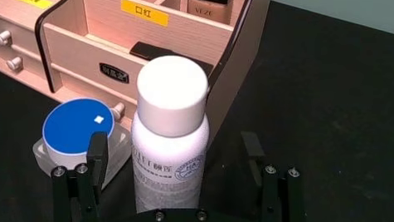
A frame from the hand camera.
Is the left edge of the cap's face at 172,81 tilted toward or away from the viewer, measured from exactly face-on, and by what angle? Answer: Toward by 2°.
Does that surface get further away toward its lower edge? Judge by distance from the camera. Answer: No.
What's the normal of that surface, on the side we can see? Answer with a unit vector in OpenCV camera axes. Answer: (0.09, -0.57, -0.81)
